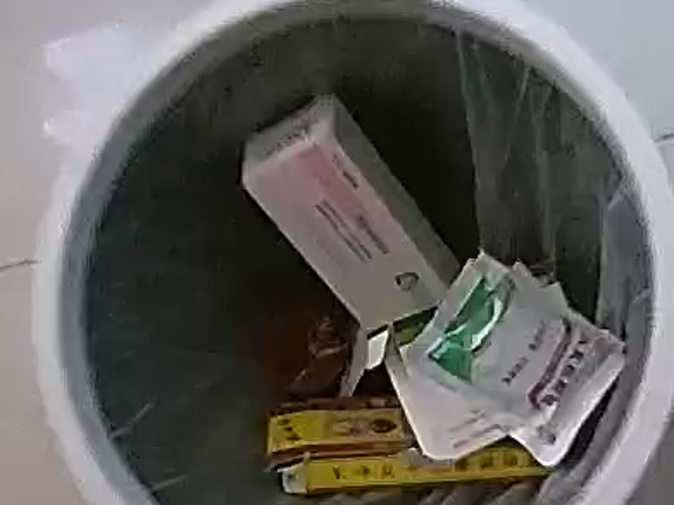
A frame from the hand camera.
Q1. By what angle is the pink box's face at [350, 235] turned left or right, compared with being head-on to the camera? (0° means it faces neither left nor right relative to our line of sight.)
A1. 0 degrees

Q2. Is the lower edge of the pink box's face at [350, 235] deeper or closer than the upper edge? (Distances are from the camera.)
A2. deeper

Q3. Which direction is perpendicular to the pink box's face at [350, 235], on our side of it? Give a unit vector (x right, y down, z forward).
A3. x=-0.02, y=0.53, z=-0.85

